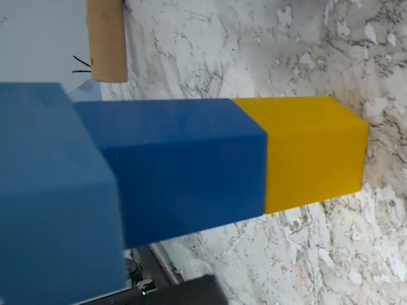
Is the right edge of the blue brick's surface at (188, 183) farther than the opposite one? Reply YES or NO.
YES

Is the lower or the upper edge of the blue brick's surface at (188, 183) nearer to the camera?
The upper edge.

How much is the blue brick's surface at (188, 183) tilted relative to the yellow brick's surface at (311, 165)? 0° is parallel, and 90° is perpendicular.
3 deg.

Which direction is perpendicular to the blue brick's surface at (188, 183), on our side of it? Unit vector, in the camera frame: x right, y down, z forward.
(0.33, 0.39, -0.86)

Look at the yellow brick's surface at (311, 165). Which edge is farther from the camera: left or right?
The right edge.

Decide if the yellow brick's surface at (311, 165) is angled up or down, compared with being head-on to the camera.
Down.

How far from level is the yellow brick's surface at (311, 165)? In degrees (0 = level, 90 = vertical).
90 deg.

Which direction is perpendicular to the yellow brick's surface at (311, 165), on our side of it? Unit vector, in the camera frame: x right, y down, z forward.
(0.29, 0.42, -0.86)

